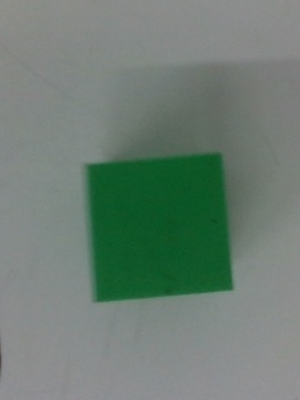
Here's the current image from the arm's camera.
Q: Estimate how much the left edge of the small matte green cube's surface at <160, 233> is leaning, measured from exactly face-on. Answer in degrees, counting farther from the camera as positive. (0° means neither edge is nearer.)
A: -2
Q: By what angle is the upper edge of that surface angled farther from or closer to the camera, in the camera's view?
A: Closer by 3 degrees
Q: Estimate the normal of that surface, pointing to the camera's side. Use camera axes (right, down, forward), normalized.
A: (0.01, 0.00, -1.00)
